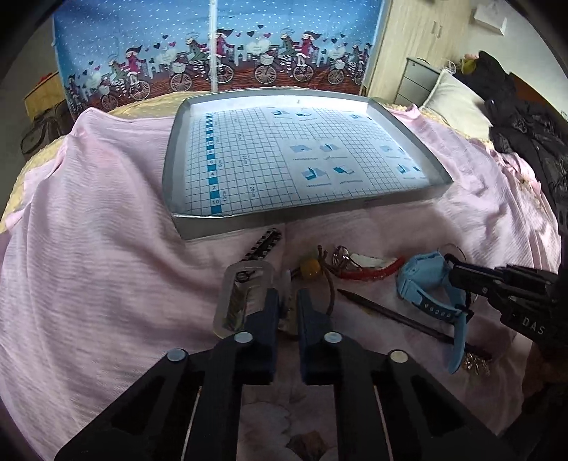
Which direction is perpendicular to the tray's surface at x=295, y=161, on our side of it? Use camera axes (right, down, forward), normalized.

x=0.12, y=-0.53, z=-0.84

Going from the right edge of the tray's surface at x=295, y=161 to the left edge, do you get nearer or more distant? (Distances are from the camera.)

nearer

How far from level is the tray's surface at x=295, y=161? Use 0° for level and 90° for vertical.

6°

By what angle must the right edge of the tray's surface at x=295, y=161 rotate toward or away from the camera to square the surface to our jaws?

turn it 6° toward the camera

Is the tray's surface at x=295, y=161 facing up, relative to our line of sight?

yes

